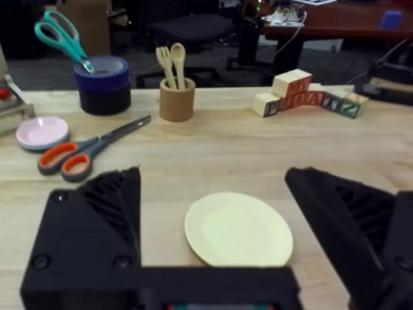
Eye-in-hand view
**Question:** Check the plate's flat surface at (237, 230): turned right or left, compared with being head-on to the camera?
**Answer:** right

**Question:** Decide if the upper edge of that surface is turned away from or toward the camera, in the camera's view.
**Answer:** away

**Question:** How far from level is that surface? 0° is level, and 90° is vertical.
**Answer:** 1 degree

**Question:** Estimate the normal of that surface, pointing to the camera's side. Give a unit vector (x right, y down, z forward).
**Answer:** (0.10, -0.81, -0.58)

